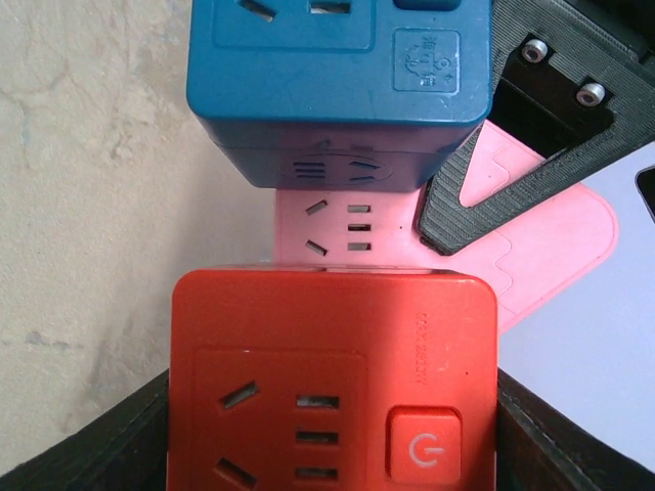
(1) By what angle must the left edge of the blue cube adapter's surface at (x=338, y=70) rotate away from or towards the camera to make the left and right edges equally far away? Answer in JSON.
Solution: {"turn": "towards", "degrees": 1}
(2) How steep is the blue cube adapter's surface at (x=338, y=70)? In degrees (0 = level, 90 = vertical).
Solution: 51°.
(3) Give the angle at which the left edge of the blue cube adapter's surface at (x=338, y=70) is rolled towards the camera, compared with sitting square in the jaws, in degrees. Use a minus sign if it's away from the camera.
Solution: -2
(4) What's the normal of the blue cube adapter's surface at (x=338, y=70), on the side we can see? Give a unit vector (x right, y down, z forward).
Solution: [-0.04, 0.00, -1.00]
